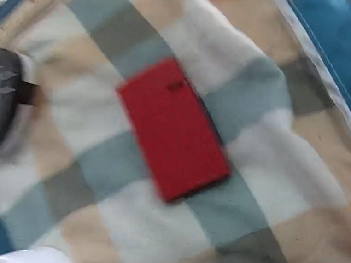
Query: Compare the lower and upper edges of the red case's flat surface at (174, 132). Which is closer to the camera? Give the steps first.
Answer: Normal (right, down, forward): x=-0.28, y=-0.23, z=-0.93
Result: Lower.
